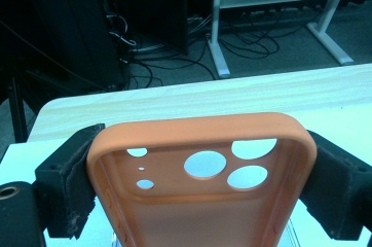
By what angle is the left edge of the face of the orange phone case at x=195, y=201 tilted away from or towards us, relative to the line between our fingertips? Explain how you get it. Normal (right, down, forward): x=0.03, y=0.55, z=-0.84
Line between the fingertips: x=1.00, y=0.00, z=0.05
Result: away by 1°
